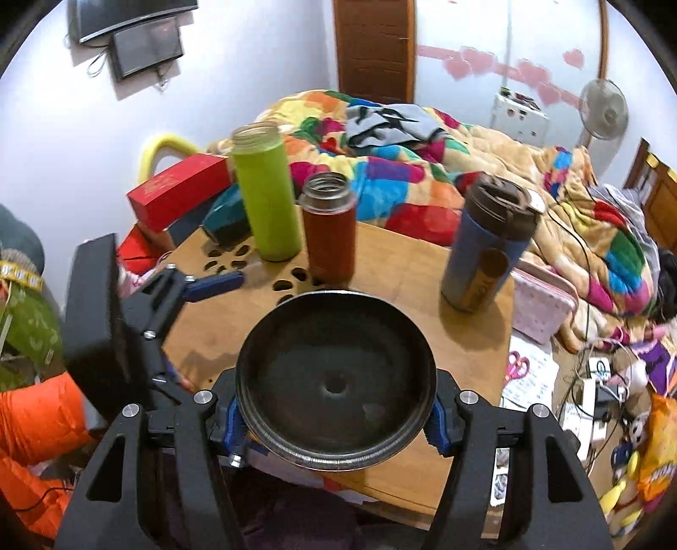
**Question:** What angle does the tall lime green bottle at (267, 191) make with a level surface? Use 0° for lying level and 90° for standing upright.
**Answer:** 86°

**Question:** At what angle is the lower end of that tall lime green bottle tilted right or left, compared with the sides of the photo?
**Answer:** Right by 14°

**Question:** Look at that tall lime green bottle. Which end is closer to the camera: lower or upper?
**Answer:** Upper

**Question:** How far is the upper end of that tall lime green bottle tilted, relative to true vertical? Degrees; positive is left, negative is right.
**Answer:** 1

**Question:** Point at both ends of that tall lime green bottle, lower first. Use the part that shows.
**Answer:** (285, 260) and (252, 123)

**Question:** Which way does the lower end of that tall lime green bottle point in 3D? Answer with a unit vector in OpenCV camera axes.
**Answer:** (0.06, 0.68, 0.73)

